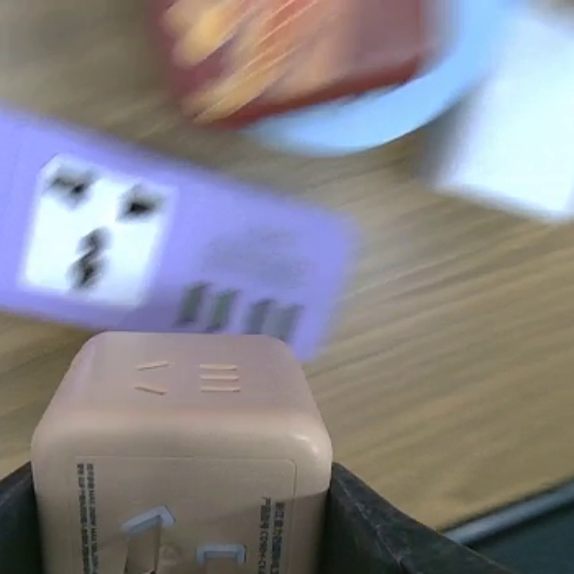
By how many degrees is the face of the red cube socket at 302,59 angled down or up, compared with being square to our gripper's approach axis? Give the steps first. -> Normal (right, down, forward): (0.28, 0.33, -0.90)
Fingers: (-0.08, -0.65, 0.75)
Result: 22 degrees up
